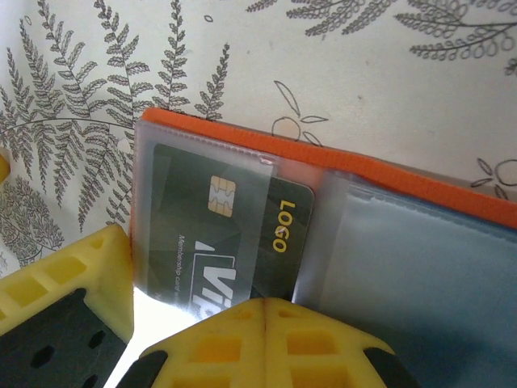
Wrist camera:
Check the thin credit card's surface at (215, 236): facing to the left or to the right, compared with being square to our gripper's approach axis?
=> To the left
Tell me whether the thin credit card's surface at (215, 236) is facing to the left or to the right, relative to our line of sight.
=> To the left
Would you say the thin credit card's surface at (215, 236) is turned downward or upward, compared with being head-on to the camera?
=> Downward
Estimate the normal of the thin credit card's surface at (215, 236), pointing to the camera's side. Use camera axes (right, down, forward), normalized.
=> [-0.50, 0.23, -0.83]
